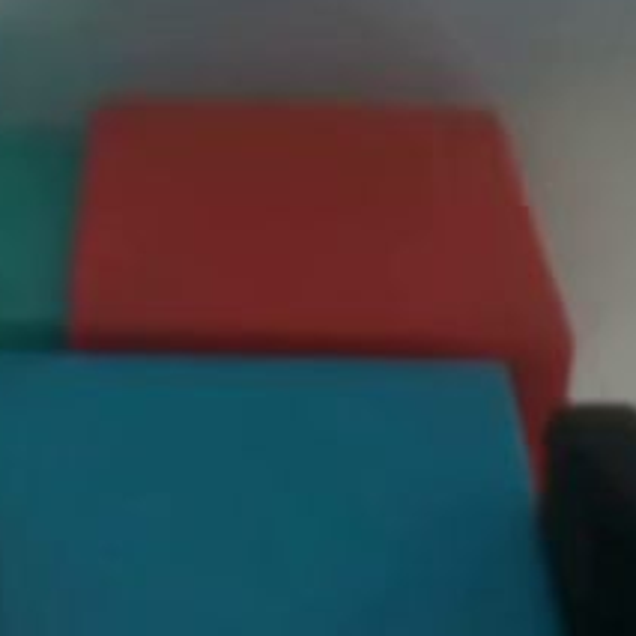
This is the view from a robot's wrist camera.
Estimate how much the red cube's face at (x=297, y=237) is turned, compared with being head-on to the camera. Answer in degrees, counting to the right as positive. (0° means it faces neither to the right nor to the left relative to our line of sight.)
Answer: 7
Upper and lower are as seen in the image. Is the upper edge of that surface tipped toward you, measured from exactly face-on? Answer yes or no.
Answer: No.
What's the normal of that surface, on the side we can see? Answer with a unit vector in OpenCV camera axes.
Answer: x=0.07, y=-0.83, z=-0.55
